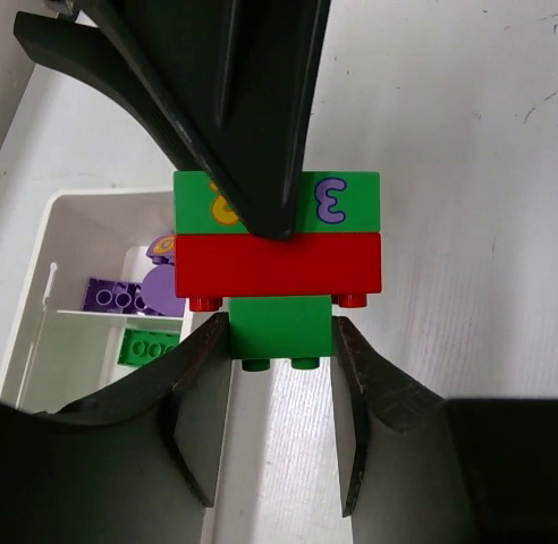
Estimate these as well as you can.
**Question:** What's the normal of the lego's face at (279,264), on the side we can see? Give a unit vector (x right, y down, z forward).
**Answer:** x=0.06, y=0.00, z=-1.00

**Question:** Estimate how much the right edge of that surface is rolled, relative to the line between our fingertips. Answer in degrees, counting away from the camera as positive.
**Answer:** 7

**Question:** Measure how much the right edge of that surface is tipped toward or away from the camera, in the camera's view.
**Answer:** 4° away.

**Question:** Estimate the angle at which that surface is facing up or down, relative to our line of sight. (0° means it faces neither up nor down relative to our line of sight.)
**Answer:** 1° up.

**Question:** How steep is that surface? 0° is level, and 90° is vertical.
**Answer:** 28°.

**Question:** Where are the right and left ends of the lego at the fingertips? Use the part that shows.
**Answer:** (380,265) and (175,268)

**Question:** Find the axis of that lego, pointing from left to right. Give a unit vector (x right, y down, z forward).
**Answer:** x=1.00, y=-0.01, z=0.06

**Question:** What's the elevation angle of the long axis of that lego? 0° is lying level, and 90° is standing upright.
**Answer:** 21°.

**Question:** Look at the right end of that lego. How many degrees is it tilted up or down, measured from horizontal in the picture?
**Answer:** 1° up.

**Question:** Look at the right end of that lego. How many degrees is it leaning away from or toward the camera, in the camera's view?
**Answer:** 4° away.

